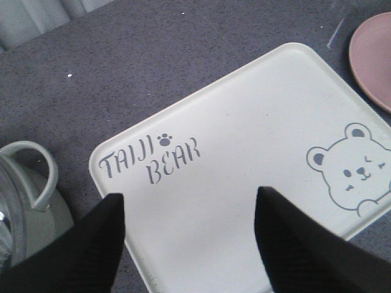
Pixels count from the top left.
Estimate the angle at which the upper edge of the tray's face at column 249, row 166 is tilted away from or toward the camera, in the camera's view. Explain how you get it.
Normal (right, down, forward): (-0.01, -0.36, -0.93)
Result: Away by 17°.
